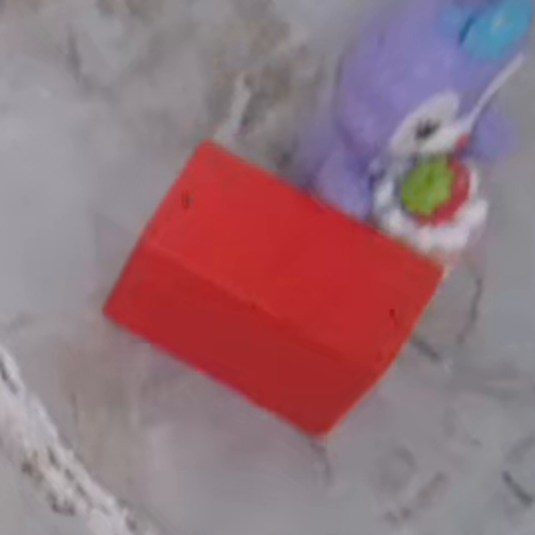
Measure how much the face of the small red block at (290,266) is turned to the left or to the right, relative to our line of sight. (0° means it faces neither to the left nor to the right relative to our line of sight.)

Right by 20 deg

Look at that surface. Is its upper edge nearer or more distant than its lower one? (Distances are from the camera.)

More distant

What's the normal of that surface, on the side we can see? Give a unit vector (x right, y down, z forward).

(0.29, -0.49, -0.82)

